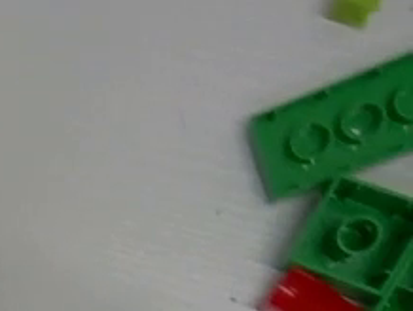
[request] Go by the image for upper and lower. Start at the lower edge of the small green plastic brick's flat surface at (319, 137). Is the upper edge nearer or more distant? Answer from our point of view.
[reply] More distant
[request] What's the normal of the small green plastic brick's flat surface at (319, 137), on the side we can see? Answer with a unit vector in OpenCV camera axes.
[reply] (0.00, -0.34, -0.94)
